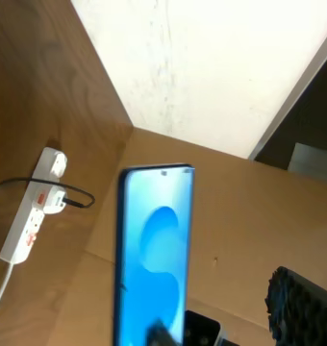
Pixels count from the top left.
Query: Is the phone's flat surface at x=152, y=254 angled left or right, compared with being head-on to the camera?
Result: right
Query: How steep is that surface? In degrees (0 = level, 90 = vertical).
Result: 36°
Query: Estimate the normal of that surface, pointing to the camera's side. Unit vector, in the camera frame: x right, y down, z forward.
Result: x=0.74, y=0.06, z=-0.67
